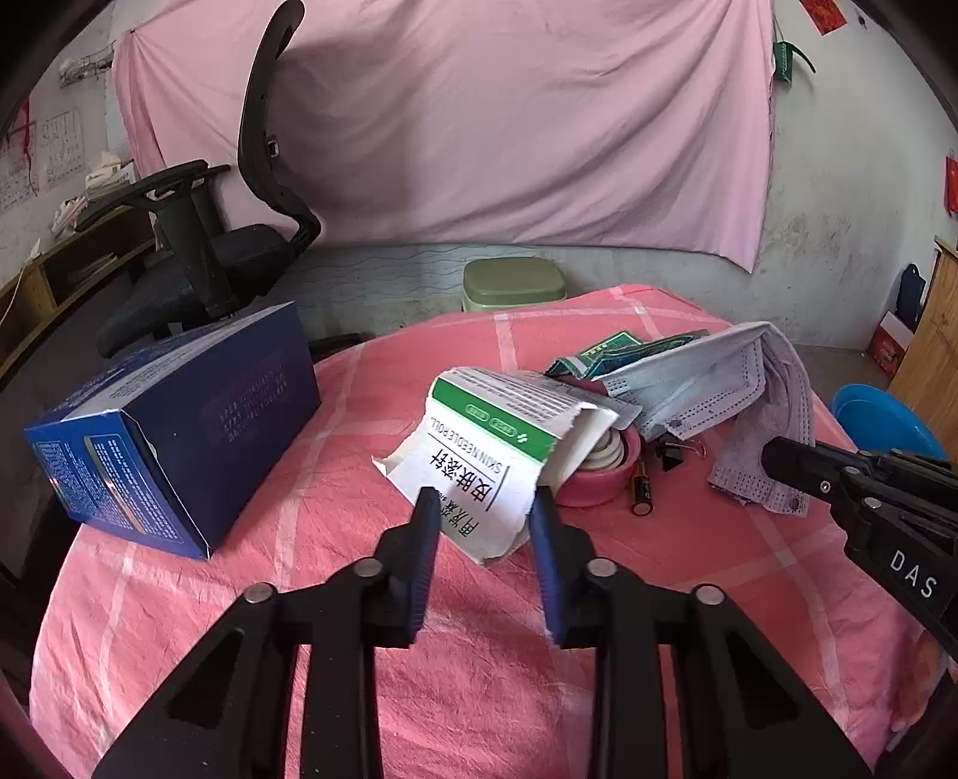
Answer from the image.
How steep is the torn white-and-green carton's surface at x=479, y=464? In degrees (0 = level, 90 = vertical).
41°
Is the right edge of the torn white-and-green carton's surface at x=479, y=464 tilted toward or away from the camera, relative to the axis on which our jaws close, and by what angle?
32° toward
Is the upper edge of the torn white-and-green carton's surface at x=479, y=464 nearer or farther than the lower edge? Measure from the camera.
farther
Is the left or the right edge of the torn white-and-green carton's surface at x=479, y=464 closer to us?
right
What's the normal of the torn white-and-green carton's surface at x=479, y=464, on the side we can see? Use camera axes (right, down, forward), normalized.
(-0.52, -0.33, -0.78)
